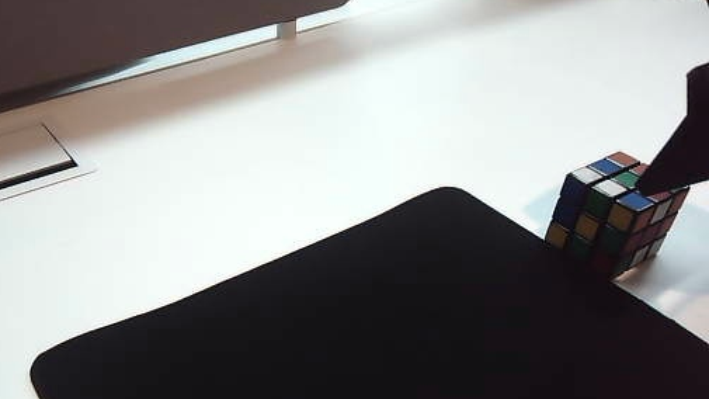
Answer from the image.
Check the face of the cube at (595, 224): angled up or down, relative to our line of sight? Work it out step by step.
Normal (right, down, forward): (-0.77, 0.27, -0.58)
Result: Down
